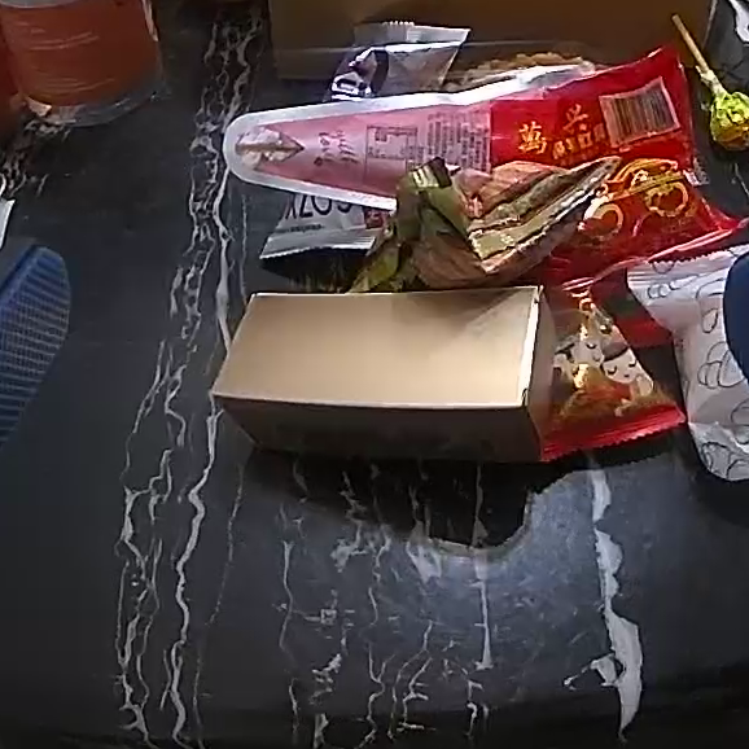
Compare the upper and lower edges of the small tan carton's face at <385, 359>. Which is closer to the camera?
Lower
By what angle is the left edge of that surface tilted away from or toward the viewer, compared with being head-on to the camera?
21° away
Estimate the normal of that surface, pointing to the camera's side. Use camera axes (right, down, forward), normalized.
[-0.32, -0.50, -0.81]
